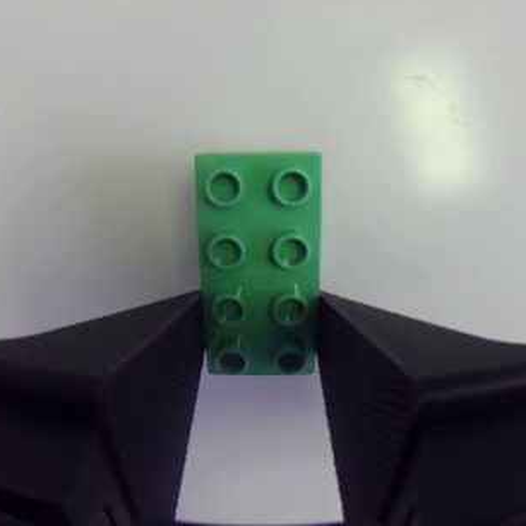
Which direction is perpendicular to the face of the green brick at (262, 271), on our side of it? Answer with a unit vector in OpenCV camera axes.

[-0.02, 0.25, -0.97]

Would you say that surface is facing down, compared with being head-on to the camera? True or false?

true

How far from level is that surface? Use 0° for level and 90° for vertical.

5°

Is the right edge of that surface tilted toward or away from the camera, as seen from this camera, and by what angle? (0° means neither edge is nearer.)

1° toward

